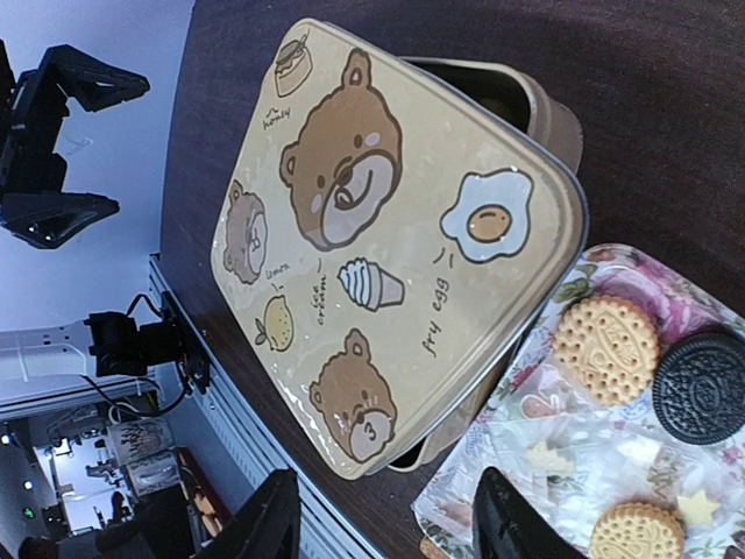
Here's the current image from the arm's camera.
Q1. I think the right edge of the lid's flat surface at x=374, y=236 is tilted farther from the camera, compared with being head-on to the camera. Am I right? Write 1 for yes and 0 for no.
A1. 0

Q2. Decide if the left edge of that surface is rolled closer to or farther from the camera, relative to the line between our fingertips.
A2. Farther from the camera.

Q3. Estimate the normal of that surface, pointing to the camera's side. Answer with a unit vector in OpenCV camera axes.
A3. x=-0.73, y=0.10, z=-0.68

